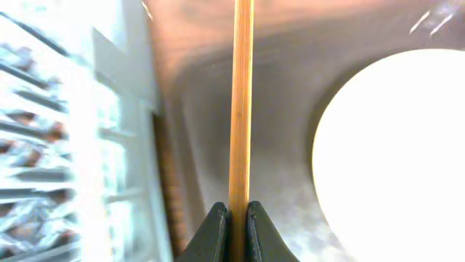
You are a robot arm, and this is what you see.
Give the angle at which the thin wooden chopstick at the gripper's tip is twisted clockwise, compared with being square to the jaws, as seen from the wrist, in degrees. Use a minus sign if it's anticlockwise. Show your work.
Ends: upper 245,0; lower 236,261
Axis, lower to upper (right, down, forward): (0.04, -0.99, 0.12)
Fingers: (0.01, -0.44, 0.90)
Result: 2
